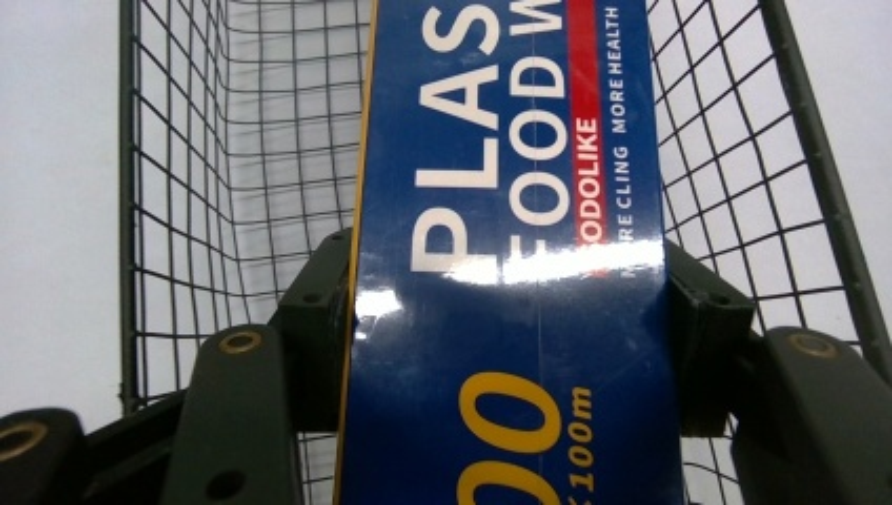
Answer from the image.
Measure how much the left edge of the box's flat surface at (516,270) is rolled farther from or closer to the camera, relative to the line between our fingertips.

Farther from the camera by 3°

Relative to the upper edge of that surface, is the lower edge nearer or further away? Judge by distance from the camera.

Nearer

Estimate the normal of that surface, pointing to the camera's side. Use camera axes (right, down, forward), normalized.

[-0.05, -0.22, -0.97]

